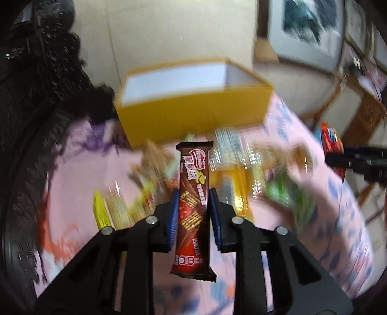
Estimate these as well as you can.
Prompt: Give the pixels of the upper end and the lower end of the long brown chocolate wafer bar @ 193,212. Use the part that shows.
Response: 196,141 and 191,281

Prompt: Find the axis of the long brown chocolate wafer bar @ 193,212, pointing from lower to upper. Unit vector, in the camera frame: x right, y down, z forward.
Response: (0.03, -0.80, 0.60)

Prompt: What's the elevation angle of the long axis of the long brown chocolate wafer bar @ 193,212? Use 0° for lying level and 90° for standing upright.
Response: 3 degrees

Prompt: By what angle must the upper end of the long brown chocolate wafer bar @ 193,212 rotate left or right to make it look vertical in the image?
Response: turn it left by 2 degrees

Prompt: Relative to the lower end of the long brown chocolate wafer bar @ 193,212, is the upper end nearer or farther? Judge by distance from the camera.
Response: farther

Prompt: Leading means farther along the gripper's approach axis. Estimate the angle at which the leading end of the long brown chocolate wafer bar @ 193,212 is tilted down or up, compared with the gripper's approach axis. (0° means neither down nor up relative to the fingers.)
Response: up by 37 degrees

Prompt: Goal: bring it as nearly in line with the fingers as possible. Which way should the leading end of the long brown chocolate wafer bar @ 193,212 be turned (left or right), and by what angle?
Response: turn it left by 3 degrees

